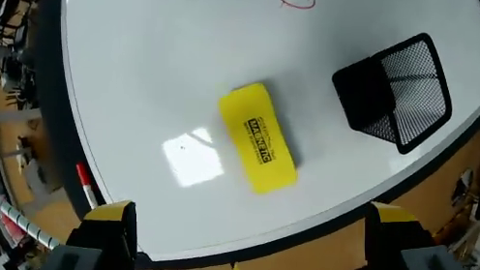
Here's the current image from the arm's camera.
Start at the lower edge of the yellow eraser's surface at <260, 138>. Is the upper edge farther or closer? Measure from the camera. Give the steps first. Normal (right, down, forward): x=-0.11, y=0.17, z=-0.98
Result: Closer.
